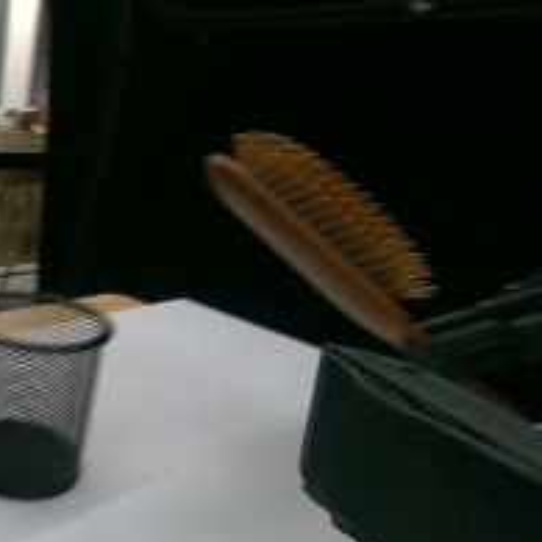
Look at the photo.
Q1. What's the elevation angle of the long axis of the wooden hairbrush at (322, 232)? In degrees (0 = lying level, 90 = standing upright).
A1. 36 deg

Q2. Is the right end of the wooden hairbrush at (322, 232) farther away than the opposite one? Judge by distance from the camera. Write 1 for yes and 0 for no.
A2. 1

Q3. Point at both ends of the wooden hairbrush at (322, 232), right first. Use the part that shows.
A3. (428, 334) and (227, 140)

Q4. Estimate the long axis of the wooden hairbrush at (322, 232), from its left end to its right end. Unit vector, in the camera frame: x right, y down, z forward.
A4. (0.66, 0.72, 0.21)

